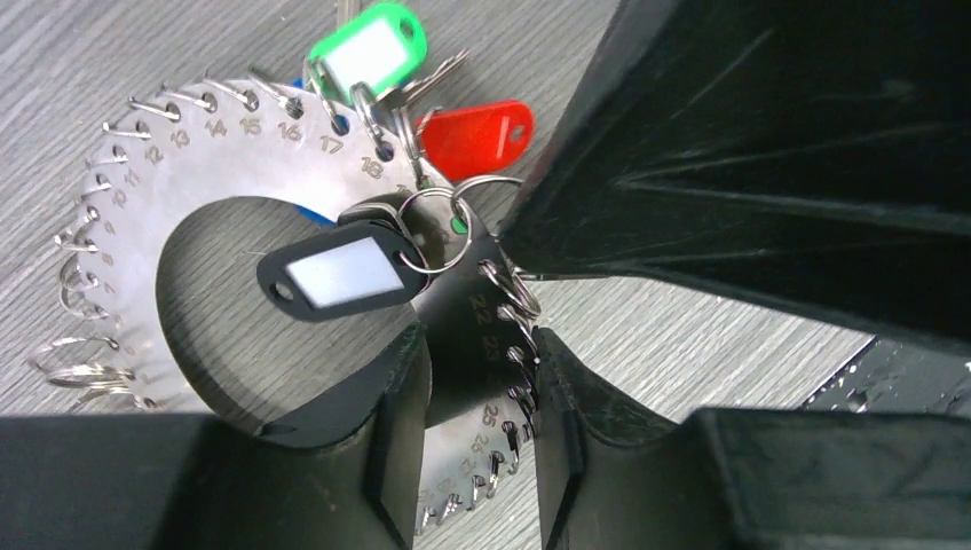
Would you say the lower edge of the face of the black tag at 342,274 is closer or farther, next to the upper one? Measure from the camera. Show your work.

Normal (right, down, forward): (-0.20, 0.53, -0.83)
Result: Farther.

